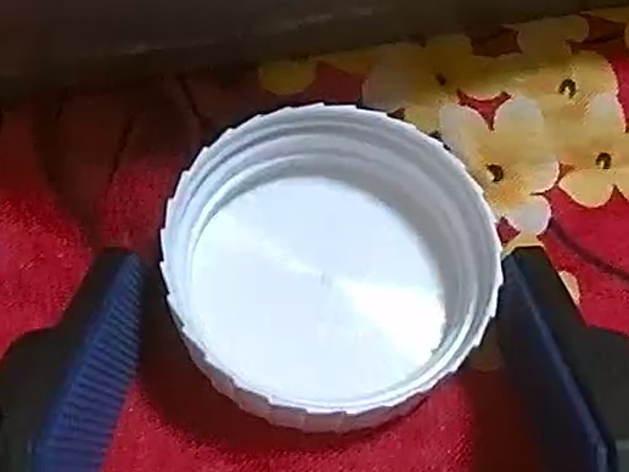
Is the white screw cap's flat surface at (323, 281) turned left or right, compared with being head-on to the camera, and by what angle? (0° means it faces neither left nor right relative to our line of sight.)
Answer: right by 4 degrees
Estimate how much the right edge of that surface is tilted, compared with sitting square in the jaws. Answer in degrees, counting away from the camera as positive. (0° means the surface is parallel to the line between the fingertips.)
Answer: 4
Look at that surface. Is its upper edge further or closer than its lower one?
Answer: further
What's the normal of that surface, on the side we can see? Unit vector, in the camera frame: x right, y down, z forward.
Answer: x=0.06, y=-0.38, z=-0.92
